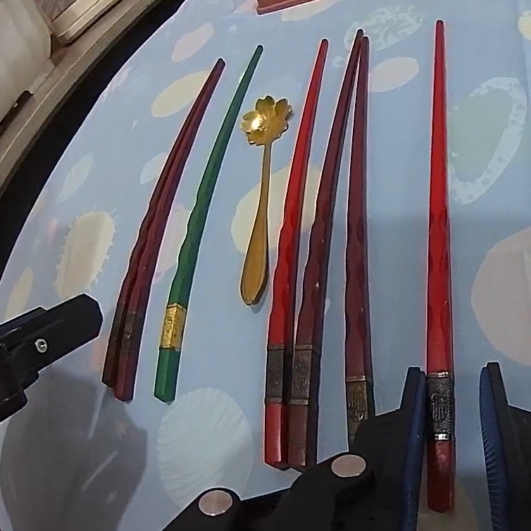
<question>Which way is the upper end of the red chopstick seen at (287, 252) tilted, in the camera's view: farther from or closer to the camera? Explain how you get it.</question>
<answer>Ends: upper (325, 39); lower (277, 468)
Axis, lower to upper (right, down, forward): (0.11, -0.84, 0.52)
Result: Farther</answer>
